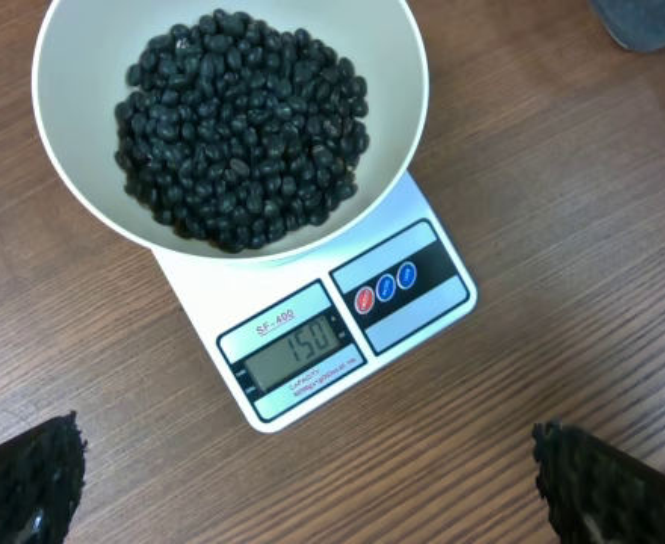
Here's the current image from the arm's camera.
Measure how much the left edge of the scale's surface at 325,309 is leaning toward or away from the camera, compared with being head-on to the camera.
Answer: toward by 8°
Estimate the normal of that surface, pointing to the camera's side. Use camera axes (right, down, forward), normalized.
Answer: x=0.15, y=-0.07, z=-0.99
